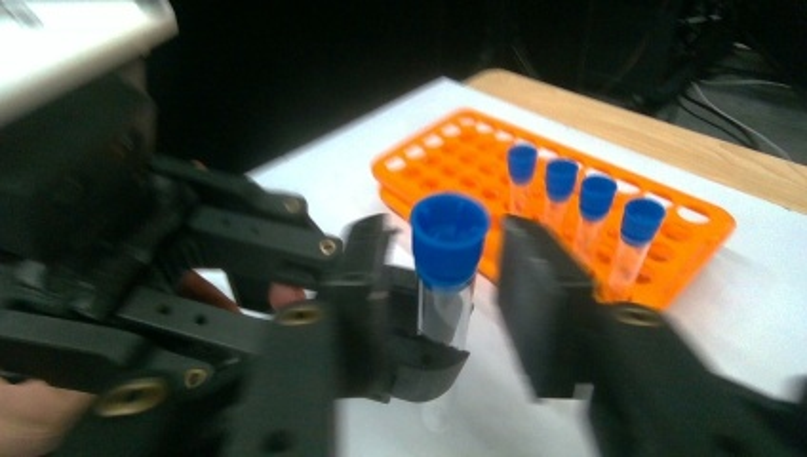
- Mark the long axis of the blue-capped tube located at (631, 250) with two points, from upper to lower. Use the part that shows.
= (648, 198) and (614, 300)
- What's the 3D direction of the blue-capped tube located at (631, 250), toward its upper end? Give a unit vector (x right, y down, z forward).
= (-0.19, -0.66, -0.73)
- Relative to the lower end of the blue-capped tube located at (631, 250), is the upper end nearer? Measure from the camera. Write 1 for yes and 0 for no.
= 1
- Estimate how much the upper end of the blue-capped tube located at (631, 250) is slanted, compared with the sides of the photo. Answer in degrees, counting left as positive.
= -19
